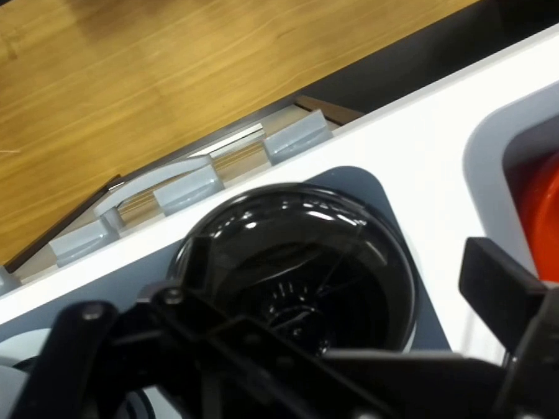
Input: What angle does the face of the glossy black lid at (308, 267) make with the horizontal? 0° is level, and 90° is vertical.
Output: 4 deg
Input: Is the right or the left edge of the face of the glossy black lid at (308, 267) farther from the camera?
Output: Right
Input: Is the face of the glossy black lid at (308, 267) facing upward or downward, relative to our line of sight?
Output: Down
